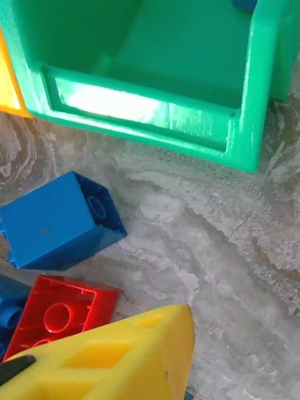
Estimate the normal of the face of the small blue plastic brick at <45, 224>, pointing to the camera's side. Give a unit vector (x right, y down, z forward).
(-0.38, -0.24, -0.89)

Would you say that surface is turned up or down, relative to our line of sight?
up

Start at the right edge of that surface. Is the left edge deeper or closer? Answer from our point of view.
deeper

